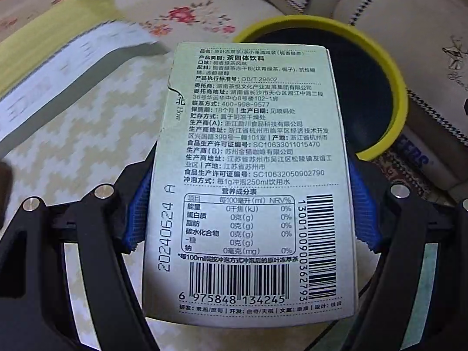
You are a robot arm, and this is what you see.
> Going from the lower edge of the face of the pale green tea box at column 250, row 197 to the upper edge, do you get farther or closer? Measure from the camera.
Farther.
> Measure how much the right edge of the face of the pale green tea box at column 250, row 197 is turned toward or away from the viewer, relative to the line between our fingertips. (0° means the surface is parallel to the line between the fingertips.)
0 degrees.
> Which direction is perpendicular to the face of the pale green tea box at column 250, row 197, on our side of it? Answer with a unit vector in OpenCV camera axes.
(-0.03, -0.28, -0.96)
